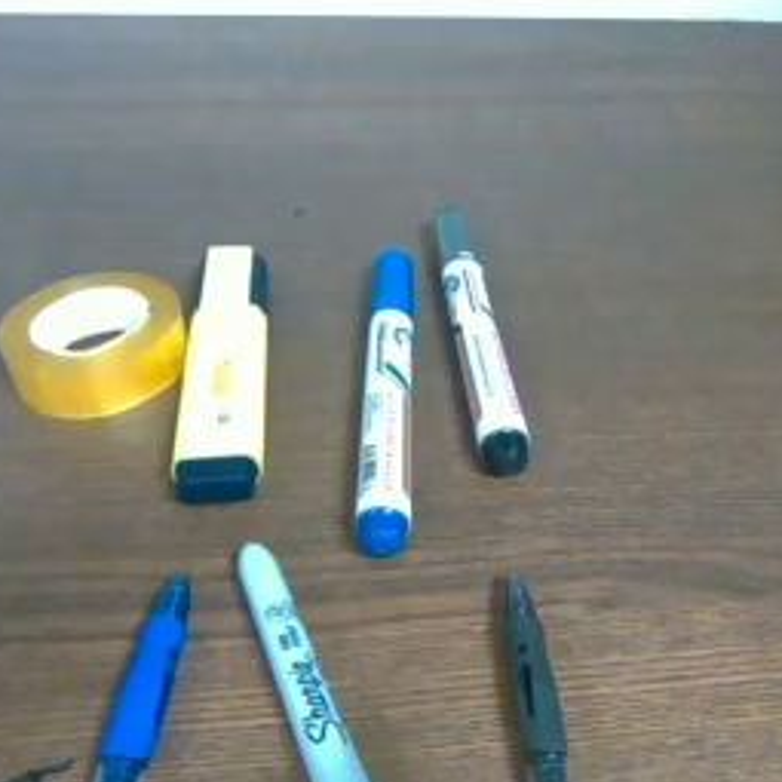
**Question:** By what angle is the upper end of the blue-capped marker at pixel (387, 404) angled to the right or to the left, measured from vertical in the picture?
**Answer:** 2 degrees right

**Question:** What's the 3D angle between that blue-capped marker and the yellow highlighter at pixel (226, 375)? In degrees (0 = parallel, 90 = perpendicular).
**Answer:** 4 degrees

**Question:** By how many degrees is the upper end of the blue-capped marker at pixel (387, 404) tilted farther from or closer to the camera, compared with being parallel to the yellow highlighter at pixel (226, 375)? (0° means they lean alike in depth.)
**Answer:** 0 degrees

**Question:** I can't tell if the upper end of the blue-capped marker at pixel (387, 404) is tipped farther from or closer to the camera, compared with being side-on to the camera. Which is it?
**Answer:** farther

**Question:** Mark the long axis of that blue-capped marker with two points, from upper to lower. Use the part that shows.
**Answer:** (393, 249) and (382, 556)

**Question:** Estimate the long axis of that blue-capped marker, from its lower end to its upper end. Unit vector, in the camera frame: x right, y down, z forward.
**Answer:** (0.03, -0.66, 0.75)

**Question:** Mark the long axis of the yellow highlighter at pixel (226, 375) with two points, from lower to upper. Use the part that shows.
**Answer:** (213, 504) and (240, 245)

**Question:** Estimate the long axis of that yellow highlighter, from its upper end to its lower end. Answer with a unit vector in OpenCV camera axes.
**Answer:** (0.04, 0.66, -0.75)

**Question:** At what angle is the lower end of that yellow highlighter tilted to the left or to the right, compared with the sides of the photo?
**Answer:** 6 degrees left

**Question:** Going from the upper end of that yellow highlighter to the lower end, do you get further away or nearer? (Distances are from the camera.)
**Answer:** nearer

